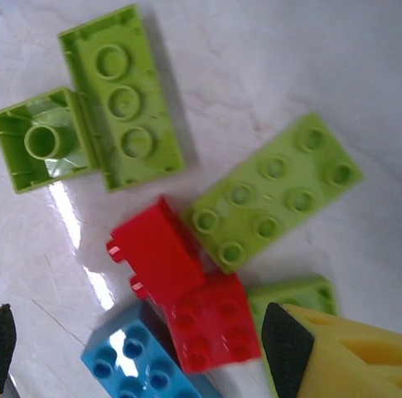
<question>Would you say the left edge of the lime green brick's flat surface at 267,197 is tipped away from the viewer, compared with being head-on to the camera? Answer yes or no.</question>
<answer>no</answer>
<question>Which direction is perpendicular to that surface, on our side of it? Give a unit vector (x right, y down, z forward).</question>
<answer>x=0.07, y=0.11, z=-0.99</answer>
